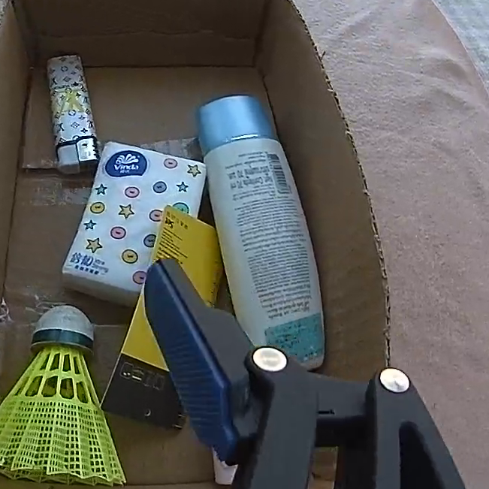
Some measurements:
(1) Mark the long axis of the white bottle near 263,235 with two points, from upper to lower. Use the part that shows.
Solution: 218,97 and 293,375
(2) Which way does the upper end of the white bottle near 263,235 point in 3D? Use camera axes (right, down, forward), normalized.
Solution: x=-0.27, y=-0.93, z=0.25
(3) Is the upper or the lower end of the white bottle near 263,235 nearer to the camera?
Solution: lower
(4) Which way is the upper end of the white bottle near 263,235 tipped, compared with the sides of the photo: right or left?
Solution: left
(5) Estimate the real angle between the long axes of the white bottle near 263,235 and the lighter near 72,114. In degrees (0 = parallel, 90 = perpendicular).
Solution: 4°
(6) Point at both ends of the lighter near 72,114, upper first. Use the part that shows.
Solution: 64,55 and 78,173
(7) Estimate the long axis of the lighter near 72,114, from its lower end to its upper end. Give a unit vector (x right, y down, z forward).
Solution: x=-0.24, y=-0.92, z=0.31
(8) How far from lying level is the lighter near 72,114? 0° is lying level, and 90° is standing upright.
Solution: 1°
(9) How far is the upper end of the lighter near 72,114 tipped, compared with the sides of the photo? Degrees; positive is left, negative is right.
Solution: 7
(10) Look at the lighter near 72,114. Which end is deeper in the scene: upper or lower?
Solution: upper
